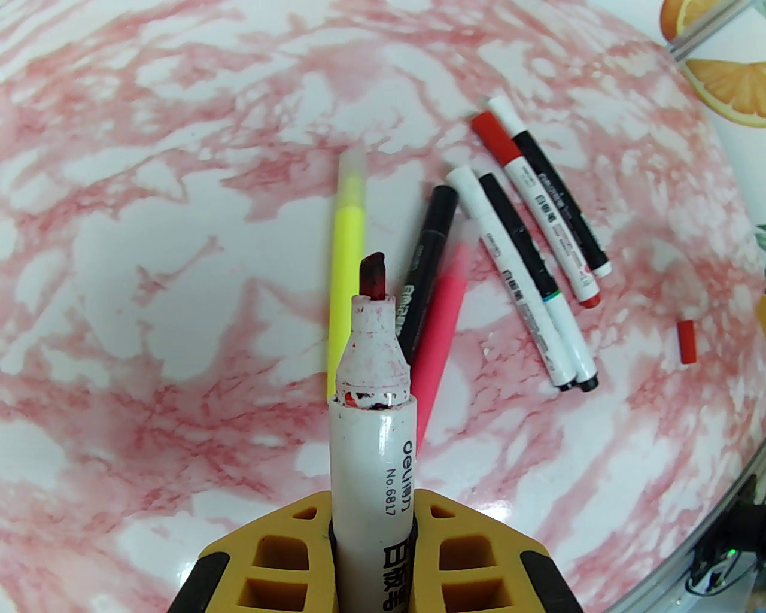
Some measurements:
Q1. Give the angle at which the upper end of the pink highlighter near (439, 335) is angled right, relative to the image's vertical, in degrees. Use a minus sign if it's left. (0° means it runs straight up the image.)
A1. 14

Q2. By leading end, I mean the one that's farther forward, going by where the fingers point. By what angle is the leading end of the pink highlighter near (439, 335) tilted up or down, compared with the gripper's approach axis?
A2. 47° up

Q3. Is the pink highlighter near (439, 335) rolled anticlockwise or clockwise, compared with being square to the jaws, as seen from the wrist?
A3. Clockwise

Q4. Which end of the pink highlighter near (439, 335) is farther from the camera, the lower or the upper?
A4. Upper

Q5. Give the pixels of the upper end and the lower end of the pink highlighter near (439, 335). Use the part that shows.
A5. (465, 219) and (408, 450)

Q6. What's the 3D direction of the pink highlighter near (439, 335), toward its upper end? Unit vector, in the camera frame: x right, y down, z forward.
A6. [0.27, -0.92, 0.30]

